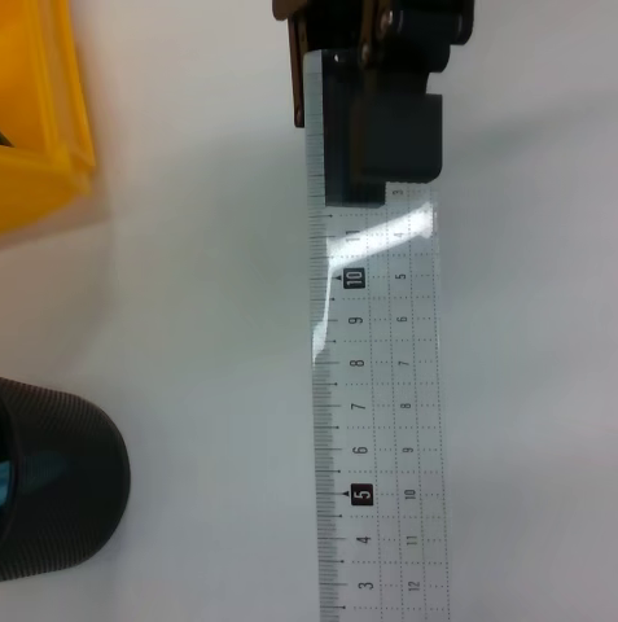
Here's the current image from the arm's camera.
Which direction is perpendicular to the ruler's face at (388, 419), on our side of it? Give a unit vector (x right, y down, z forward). [0.03, -0.09, -1.00]
